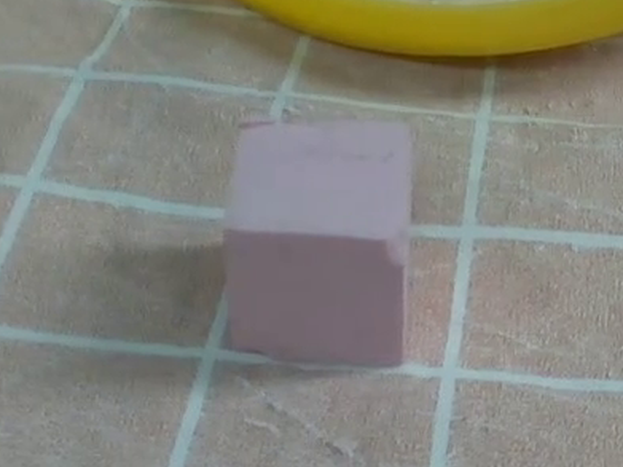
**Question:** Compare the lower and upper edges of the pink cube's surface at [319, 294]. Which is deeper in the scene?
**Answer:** Lower

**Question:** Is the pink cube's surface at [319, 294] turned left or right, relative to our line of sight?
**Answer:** Left

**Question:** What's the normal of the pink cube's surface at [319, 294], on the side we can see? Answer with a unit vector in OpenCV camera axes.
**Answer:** (-0.15, 0.68, -0.72)

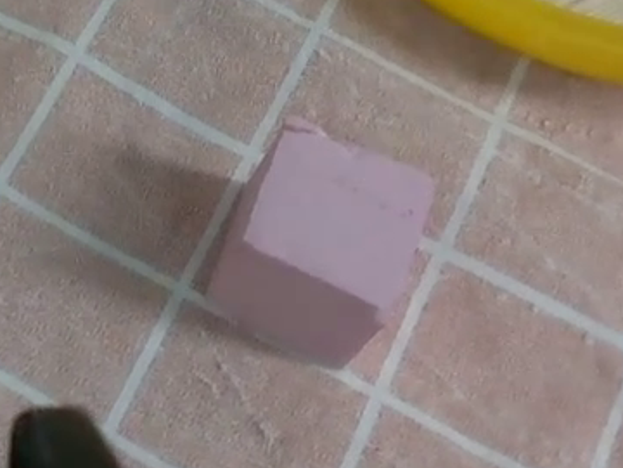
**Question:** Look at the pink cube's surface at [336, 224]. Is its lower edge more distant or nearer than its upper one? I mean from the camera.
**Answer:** Nearer

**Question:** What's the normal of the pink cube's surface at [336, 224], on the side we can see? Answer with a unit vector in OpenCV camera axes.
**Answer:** (0.30, -0.42, -0.86)

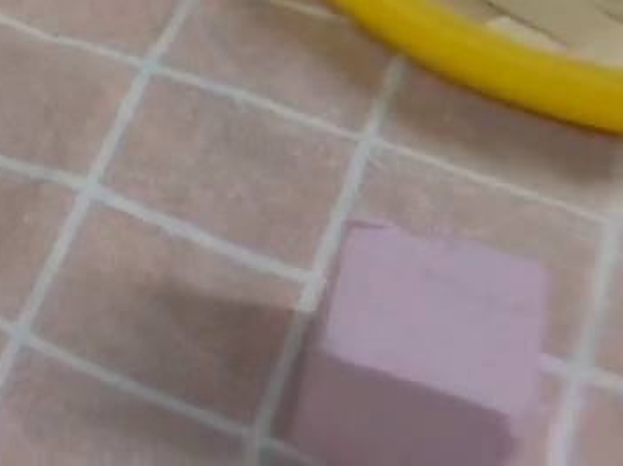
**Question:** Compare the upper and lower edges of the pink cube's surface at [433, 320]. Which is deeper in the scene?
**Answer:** Upper

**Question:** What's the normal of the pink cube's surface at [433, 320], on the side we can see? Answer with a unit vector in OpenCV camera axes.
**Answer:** (0.19, -0.61, -0.77)

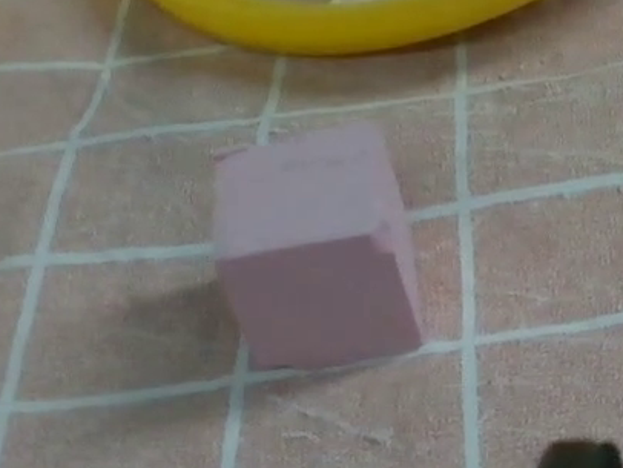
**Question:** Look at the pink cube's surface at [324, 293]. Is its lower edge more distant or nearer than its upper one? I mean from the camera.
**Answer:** More distant

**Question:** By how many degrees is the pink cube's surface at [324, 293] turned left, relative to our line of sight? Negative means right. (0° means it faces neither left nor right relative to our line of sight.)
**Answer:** 2

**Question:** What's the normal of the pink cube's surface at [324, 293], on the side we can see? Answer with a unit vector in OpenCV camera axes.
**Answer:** (-0.03, 0.68, -0.73)

